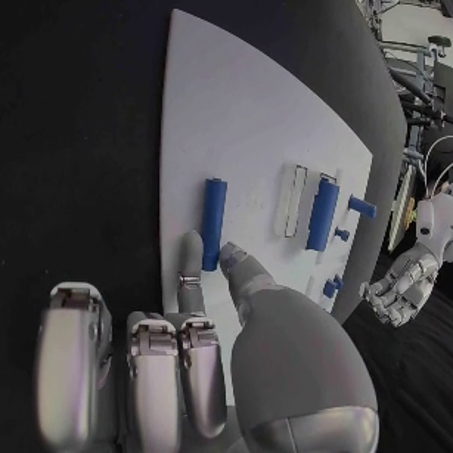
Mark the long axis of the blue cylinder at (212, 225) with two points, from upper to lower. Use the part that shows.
(216, 178) and (209, 271)
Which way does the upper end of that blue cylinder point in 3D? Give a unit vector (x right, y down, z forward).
[0.12, -0.96, -0.24]
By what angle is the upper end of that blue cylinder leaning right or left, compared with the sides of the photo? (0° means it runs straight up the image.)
right by 5°
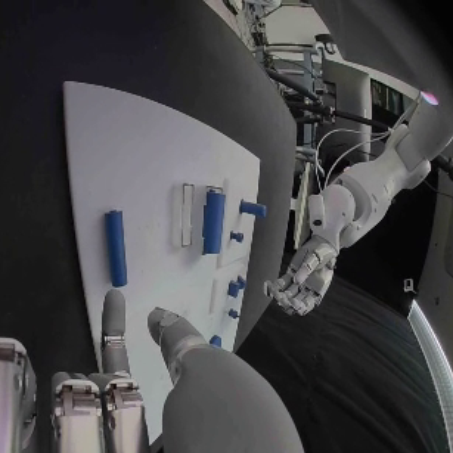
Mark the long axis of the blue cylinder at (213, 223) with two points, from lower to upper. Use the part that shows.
(210, 254) and (215, 192)
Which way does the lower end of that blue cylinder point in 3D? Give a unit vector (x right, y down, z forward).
[-0.14, 0.98, 0.16]
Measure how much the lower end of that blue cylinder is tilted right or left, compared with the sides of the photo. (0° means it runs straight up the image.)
left by 5°
